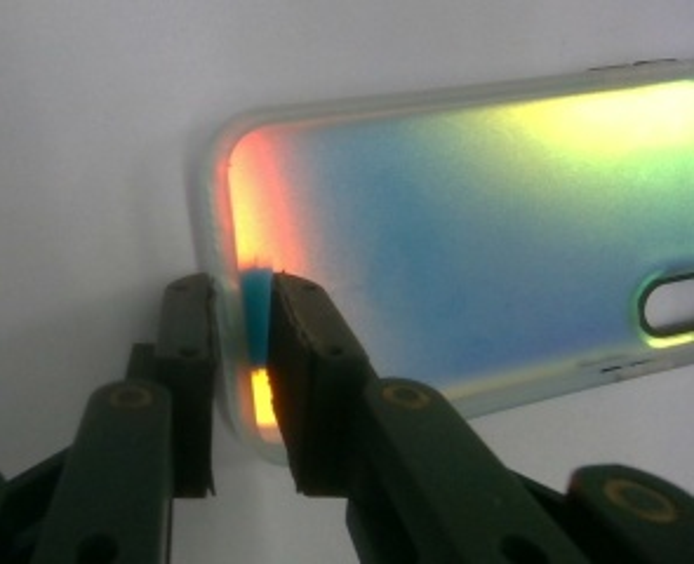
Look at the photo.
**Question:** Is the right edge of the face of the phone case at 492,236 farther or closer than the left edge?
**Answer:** Farther.

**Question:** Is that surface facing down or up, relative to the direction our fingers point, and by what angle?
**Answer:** Up by 7°.

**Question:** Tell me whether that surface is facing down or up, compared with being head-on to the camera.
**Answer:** Down.

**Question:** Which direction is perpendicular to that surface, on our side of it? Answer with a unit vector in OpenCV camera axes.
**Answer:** x=0.47, y=0.19, z=-0.86

